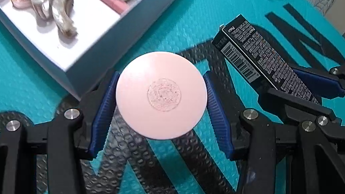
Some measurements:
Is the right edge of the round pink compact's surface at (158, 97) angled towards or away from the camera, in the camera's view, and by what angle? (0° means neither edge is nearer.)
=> 5 degrees away
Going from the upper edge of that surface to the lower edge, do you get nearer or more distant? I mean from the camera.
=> nearer
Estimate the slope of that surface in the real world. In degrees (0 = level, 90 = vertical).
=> 10 degrees
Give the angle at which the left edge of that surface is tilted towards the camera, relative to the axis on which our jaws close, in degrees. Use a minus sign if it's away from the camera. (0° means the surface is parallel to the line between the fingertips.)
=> 4
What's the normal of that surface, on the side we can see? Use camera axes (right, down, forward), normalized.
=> x=0.14, y=-0.18, z=-0.97
